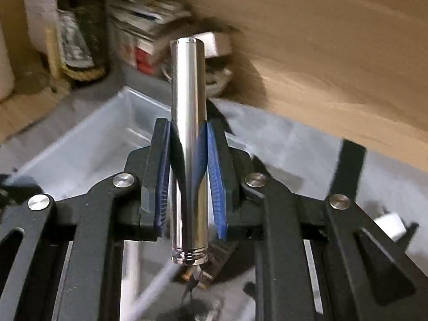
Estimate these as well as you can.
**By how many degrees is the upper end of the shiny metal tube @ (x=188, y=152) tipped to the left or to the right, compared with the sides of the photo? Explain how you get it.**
Ends: upper (x=187, y=37); lower (x=189, y=265)
Result: 1 deg left

